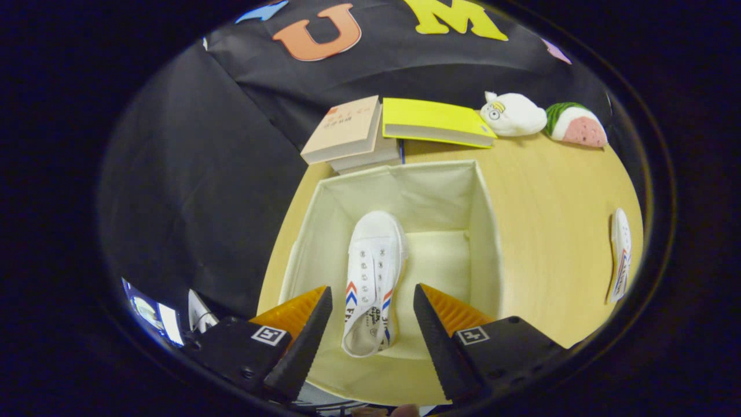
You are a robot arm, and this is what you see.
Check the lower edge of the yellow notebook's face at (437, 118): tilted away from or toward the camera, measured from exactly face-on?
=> Toward.
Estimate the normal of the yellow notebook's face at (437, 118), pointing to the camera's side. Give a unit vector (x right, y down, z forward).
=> [-0.01, -0.46, -0.89]
